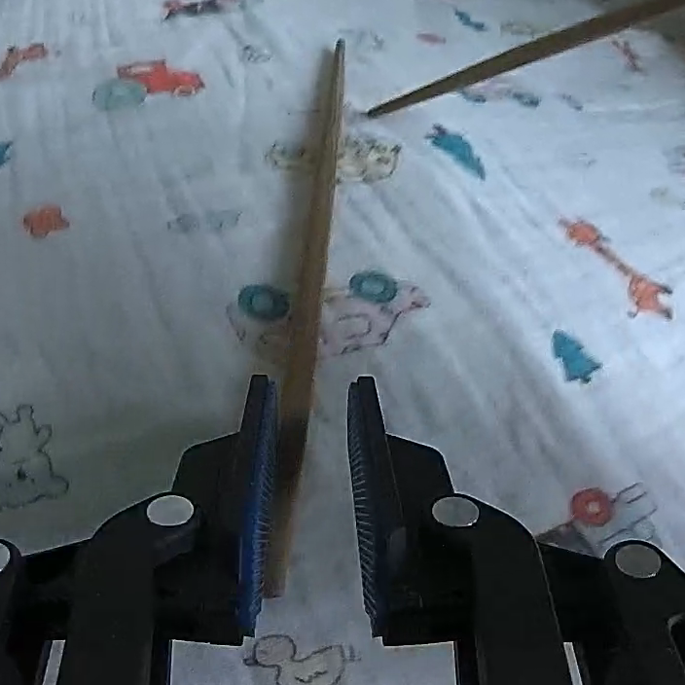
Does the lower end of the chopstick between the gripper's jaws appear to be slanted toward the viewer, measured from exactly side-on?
Yes.

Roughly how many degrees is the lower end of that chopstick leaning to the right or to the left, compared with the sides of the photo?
7 degrees left.

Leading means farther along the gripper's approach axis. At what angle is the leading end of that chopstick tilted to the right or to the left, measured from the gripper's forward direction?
6 degrees right.

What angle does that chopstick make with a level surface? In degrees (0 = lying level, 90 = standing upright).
1 degree.

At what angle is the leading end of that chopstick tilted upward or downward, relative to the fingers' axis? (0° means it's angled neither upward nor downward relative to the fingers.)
30 degrees up.

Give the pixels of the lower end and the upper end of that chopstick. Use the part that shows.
(272, 597) and (340, 40)

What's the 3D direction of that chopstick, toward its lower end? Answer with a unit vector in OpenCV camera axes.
(-0.06, 0.81, -0.59)

